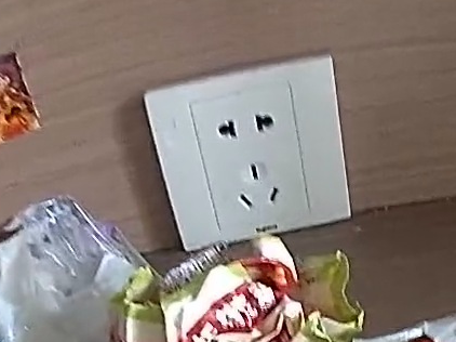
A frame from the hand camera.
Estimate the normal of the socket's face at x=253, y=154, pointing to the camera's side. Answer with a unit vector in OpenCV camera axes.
(0.00, 0.38, -0.92)
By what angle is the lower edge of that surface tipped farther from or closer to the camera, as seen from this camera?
21 degrees farther
